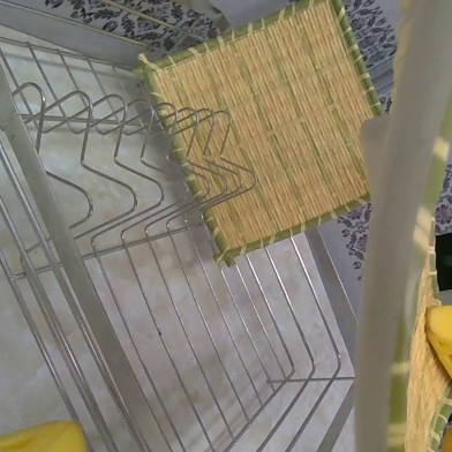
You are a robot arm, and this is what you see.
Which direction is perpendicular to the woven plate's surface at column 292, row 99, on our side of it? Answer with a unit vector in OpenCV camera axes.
x=-0.04, y=-0.07, z=-1.00
